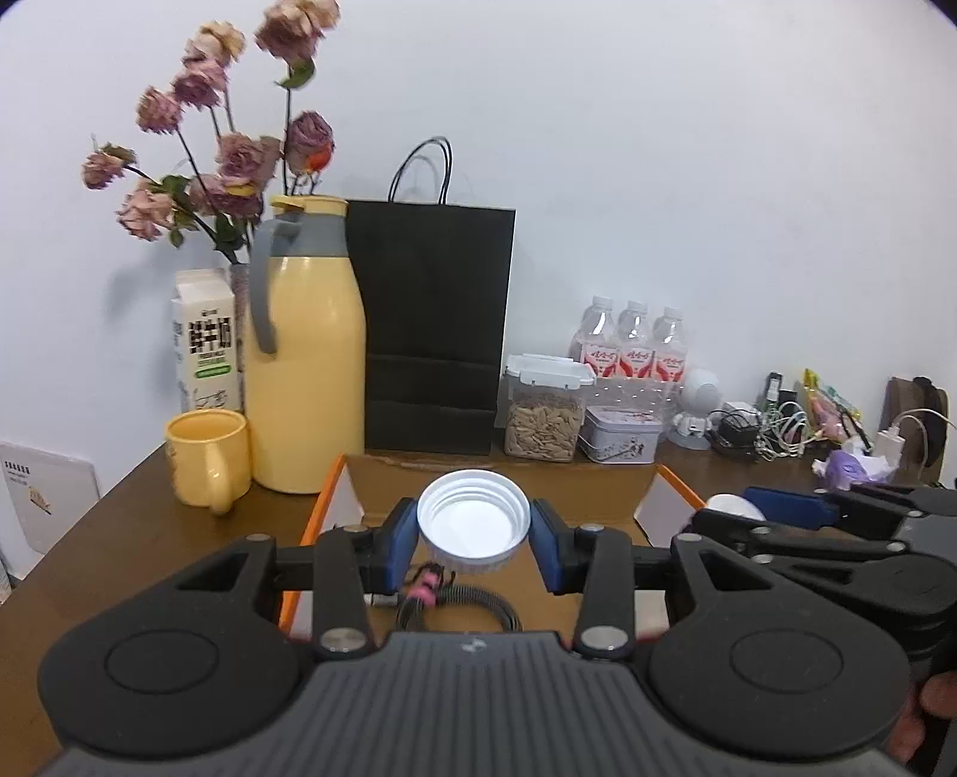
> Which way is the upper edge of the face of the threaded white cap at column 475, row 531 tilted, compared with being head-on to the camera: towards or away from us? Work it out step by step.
Normal (right, down, forward): x=0.03, y=-0.81, z=-0.59
Result: away
